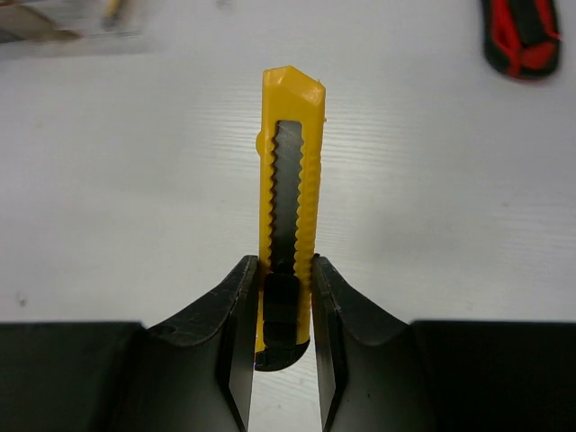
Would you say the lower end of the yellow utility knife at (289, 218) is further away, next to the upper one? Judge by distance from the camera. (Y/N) Y
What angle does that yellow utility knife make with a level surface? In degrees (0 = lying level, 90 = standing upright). 19°.
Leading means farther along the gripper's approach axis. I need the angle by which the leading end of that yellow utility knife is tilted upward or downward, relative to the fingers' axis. Up by 58°.
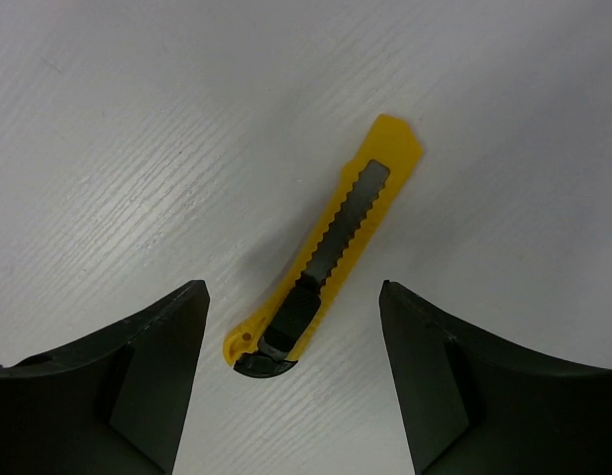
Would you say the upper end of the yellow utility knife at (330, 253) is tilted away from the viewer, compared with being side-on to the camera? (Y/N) N
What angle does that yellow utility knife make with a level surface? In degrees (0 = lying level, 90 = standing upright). 3°.
